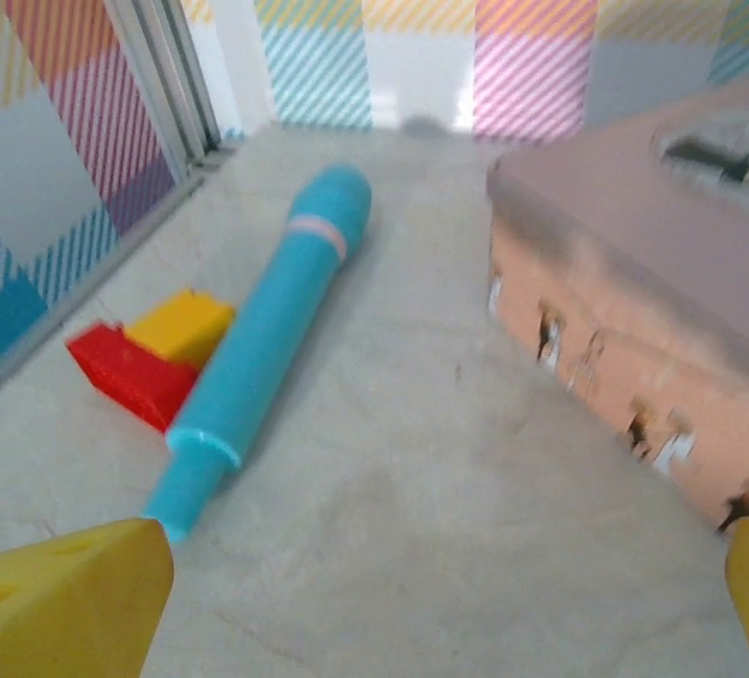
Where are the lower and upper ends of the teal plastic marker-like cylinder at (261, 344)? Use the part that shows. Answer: (162, 538) and (353, 168)
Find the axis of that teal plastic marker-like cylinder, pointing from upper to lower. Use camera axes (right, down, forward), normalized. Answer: x=-0.26, y=0.75, z=-0.61
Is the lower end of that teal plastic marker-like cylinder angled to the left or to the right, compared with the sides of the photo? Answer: to the left
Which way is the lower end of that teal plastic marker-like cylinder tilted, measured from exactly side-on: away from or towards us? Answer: towards us
